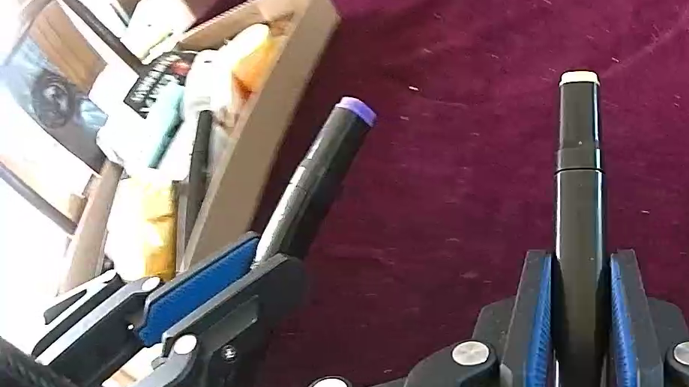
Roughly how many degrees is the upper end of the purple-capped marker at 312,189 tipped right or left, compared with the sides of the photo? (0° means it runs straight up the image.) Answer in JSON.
{"direction": "right", "degrees": 30}
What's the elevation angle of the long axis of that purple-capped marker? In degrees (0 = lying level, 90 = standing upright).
6°.
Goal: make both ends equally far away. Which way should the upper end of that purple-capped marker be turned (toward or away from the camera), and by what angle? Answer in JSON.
{"turn": "none", "degrees": 0}
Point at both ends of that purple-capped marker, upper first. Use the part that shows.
365,104 and 266,276
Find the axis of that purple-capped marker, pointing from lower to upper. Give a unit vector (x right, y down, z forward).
[0.52, -0.85, 0.03]
